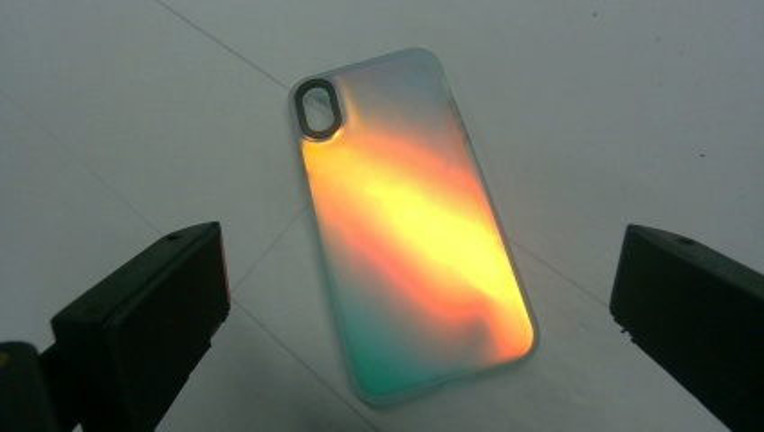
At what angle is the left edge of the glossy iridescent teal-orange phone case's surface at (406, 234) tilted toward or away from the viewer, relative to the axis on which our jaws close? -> away by 4°
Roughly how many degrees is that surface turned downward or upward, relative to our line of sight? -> up by 14°
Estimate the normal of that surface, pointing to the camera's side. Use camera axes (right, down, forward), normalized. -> [-0.06, -0.29, -0.96]
